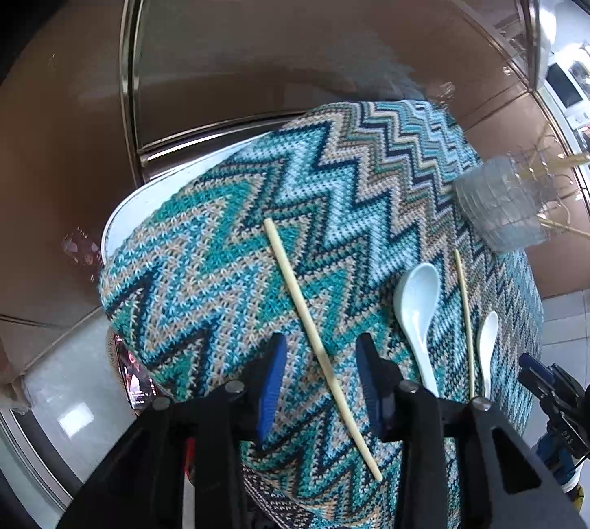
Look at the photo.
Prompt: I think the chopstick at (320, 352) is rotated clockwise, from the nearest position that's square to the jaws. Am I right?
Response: No.

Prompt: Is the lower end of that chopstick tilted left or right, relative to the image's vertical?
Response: Right.

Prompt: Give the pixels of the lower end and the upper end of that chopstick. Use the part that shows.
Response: (378, 482) and (267, 217)

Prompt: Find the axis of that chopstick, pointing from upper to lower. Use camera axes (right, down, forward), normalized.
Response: [0.36, 0.93, -0.09]

